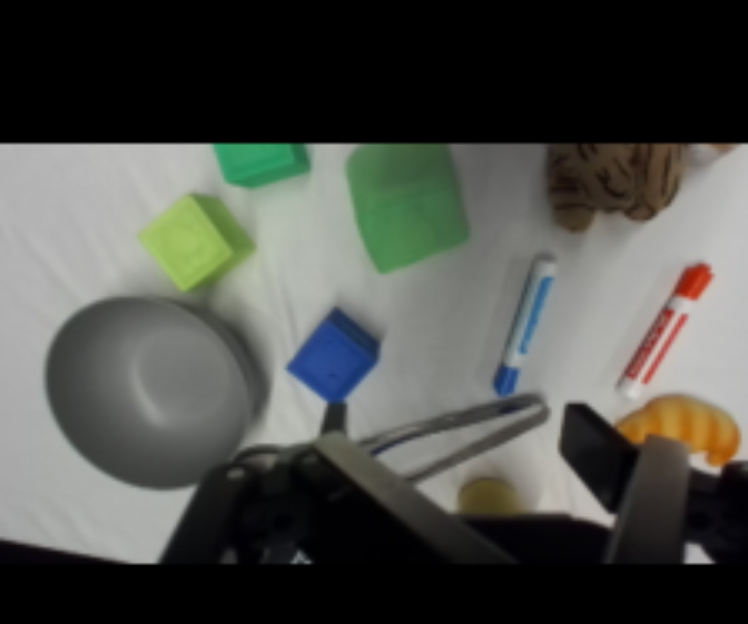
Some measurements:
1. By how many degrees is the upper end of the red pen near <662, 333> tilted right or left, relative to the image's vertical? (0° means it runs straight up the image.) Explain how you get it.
Ends: upper <703, 264>; lower <625, 395>
Result: right by 31 deg
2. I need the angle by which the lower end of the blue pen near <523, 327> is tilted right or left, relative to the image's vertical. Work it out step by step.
Ends: lower <499, 395>; upper <548, 255>
Result: left by 19 deg
